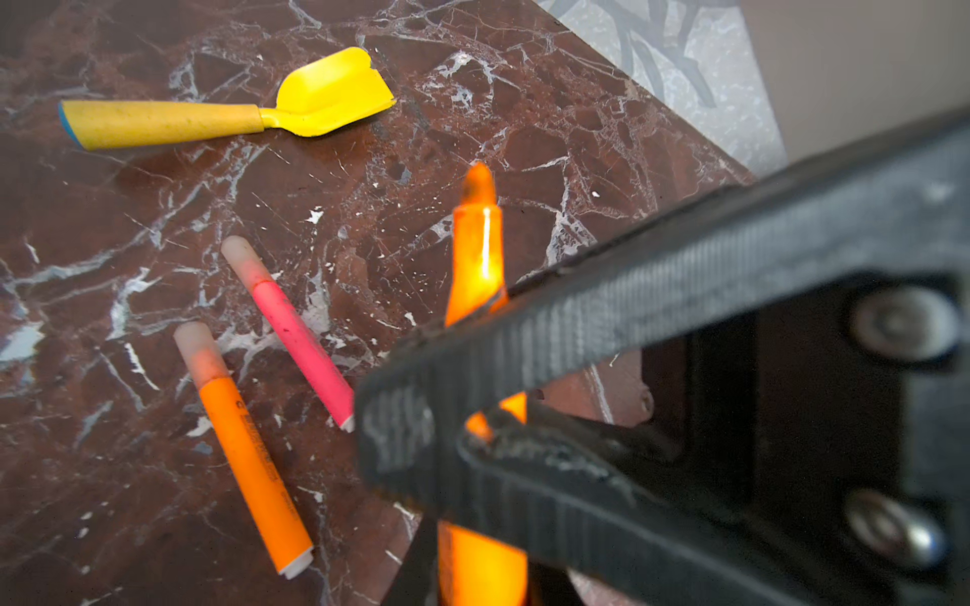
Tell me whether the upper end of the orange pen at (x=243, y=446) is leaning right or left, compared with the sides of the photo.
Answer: left
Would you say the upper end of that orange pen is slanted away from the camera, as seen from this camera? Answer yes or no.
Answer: yes
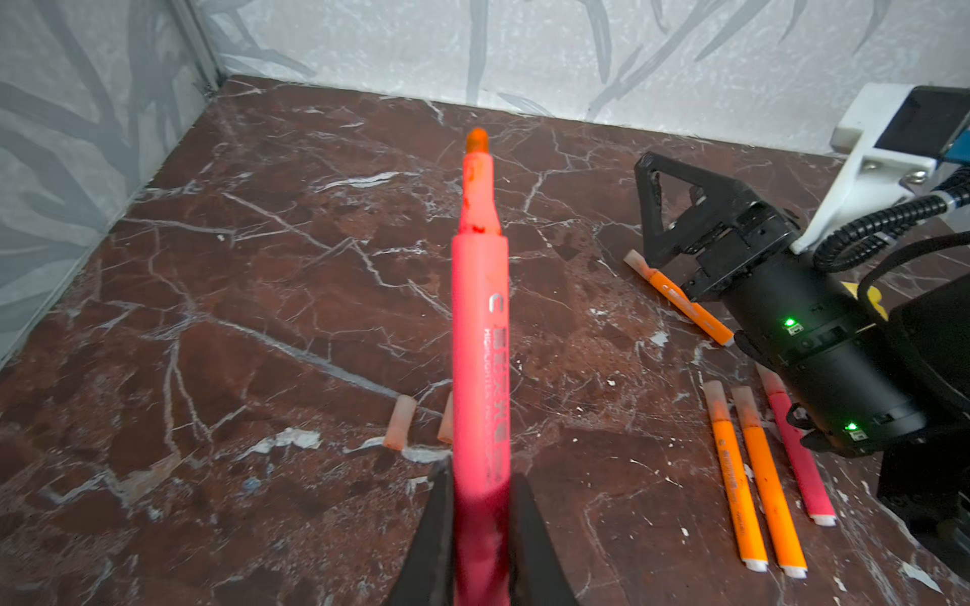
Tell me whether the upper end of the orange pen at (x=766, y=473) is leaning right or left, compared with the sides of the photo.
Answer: left
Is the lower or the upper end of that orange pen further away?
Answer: the upper end
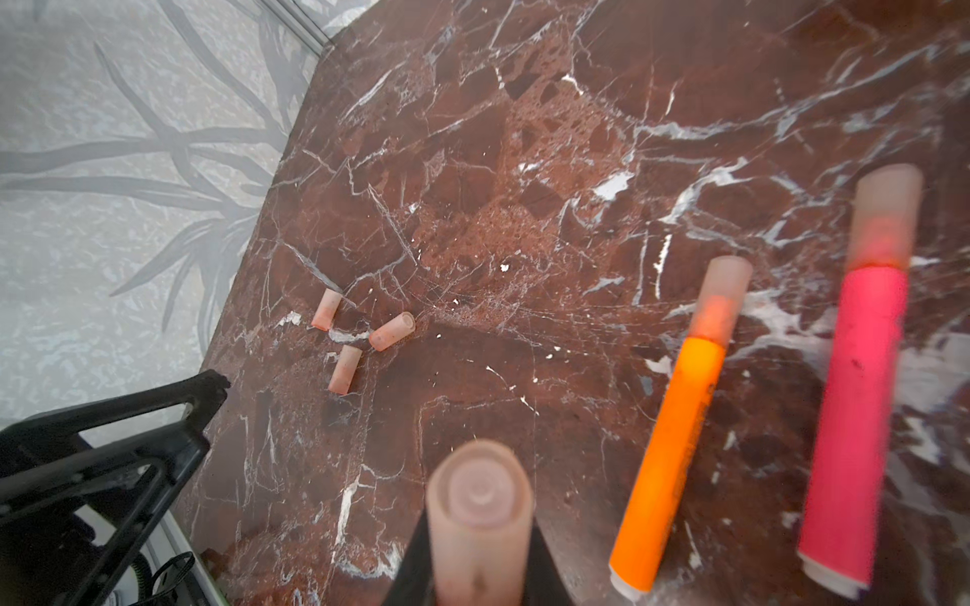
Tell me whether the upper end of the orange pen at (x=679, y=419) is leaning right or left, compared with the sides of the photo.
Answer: right
